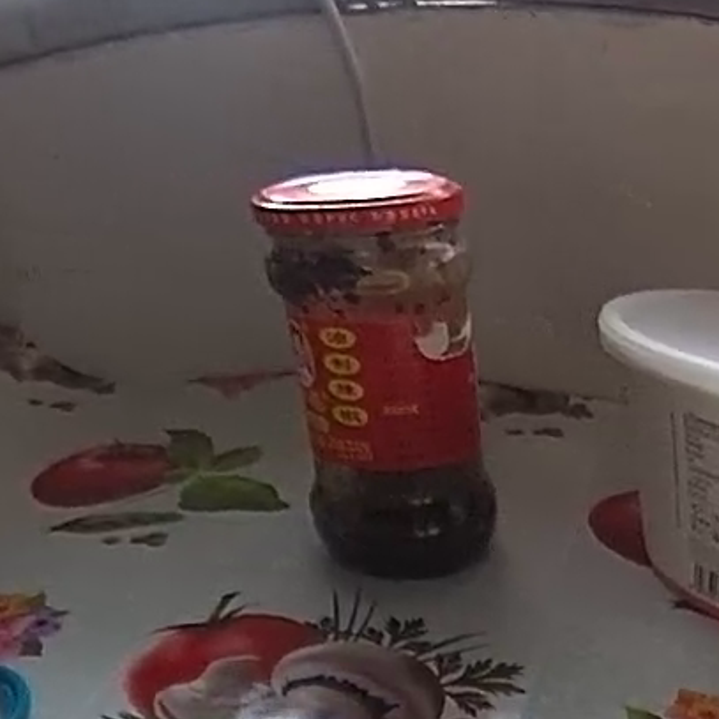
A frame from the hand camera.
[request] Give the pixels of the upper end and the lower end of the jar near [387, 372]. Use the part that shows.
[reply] [349, 171] and [413, 577]
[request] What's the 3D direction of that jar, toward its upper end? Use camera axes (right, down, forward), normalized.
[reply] [-0.11, -0.95, -0.30]
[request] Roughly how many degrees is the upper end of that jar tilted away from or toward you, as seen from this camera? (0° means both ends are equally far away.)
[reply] toward by 19°
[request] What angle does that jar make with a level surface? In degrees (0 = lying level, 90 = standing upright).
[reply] 89°
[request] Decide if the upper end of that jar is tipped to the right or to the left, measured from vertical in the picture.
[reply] left
